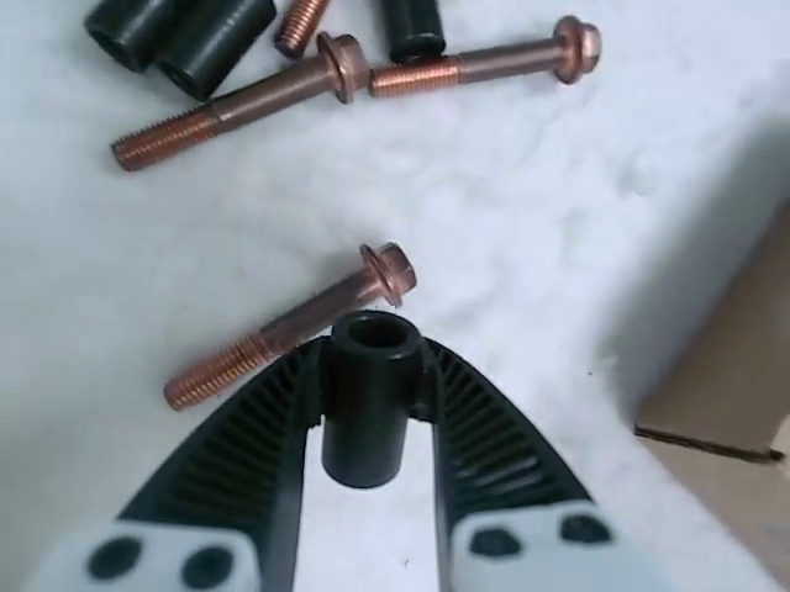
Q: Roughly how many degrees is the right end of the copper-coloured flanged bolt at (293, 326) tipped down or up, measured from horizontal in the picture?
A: 31 degrees up
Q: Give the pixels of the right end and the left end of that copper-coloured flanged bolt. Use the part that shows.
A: (407, 259) and (167, 401)
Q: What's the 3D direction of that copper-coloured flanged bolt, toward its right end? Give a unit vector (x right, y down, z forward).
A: (0.85, -0.51, 0.12)
